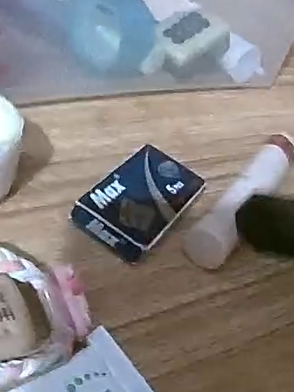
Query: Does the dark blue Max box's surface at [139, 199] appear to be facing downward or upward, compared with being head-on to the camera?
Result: up
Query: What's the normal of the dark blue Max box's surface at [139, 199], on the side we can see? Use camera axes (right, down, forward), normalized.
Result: (0.33, -0.69, -0.65)
